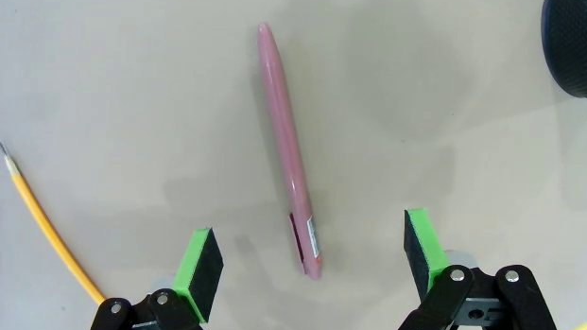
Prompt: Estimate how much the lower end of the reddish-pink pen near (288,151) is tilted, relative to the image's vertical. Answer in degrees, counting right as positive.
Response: 11

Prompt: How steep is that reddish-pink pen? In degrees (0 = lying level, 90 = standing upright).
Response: 1°

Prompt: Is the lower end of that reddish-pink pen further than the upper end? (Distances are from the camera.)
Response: Yes

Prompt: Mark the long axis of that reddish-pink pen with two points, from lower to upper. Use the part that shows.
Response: (314,279) and (264,23)

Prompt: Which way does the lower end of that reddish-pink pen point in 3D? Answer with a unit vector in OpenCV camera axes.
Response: x=0.18, y=0.90, z=0.40

